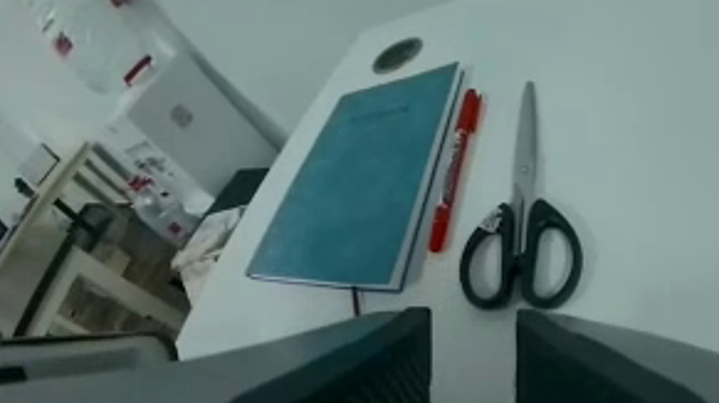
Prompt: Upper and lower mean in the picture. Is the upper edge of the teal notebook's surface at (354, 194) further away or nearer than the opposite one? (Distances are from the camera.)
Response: further away

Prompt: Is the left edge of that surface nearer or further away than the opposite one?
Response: further away

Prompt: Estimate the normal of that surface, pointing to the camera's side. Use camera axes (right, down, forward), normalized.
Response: x=-0.58, y=-0.56, z=-0.59

